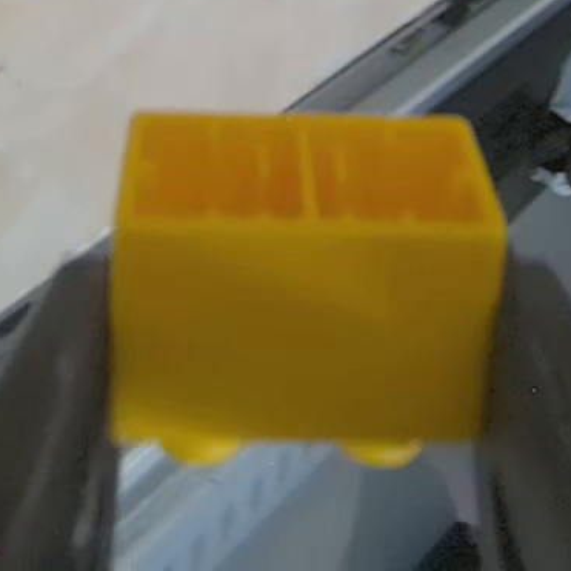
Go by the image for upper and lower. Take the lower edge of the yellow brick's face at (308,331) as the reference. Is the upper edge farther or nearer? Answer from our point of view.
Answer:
Nearer
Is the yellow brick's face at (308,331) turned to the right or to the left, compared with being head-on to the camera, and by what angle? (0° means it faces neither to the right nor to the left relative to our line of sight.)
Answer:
To the right by 4°
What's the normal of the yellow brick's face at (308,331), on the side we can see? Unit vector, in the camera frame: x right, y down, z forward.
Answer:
x=0.03, y=0.60, z=-0.80
